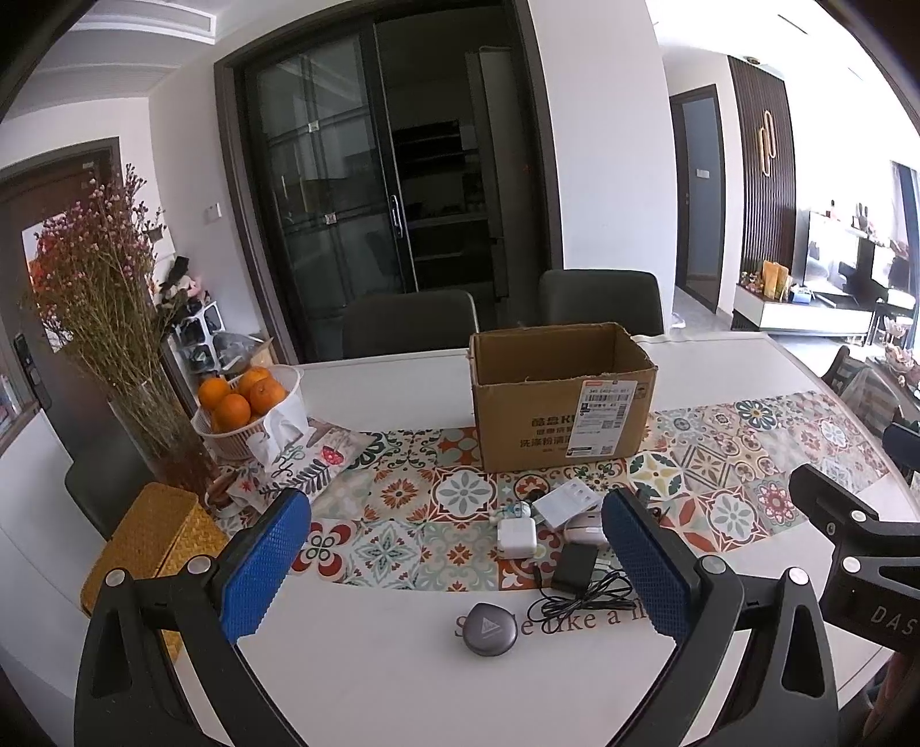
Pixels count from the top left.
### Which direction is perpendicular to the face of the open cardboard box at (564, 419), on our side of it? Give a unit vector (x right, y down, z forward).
[-0.05, 0.52, -0.85]

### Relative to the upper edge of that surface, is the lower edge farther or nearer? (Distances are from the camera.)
farther

